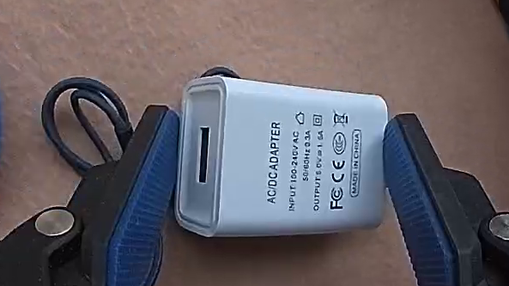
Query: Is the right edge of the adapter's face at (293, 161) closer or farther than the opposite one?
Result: Farther
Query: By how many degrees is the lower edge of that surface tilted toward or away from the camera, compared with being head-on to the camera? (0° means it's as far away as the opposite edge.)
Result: Away by 6 deg
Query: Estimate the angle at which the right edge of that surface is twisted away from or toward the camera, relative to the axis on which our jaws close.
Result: Away by 28 deg
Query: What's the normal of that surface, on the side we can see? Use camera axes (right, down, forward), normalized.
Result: x=0.44, y=0.06, z=-0.89
